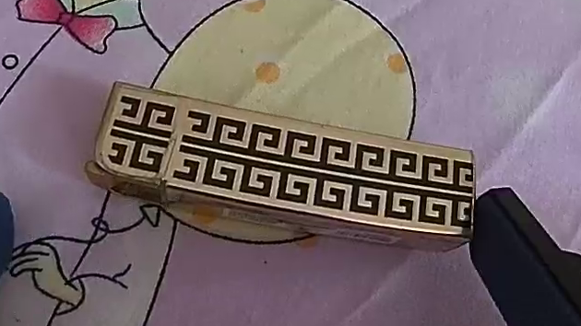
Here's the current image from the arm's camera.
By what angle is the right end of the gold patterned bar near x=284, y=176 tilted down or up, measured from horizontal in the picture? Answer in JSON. {"direction": "down", "degrees": 11}
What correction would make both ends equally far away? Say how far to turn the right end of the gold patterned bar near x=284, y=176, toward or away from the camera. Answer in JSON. {"turn": "toward", "degrees": 6}
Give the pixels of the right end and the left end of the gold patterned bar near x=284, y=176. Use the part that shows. x=475, y=208 and x=95, y=134
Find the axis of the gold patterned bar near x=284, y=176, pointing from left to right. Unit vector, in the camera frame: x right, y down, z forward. (0.98, 0.20, 0.09)
